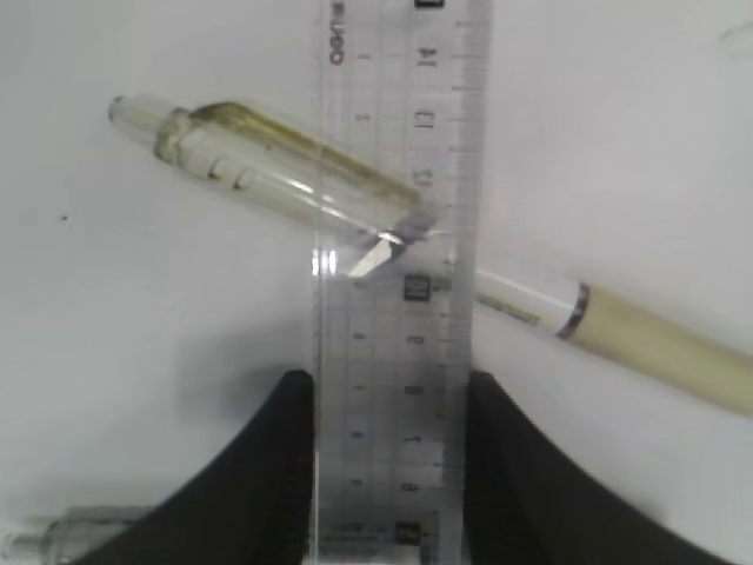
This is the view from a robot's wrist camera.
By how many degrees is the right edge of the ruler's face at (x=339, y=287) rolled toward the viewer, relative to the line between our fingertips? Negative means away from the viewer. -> 8
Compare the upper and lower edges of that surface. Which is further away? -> Lower.
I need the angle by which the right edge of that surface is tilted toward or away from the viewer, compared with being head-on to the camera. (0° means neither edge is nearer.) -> 12 degrees toward.
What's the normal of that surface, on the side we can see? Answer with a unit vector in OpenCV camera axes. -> [-0.14, 0.20, -0.97]
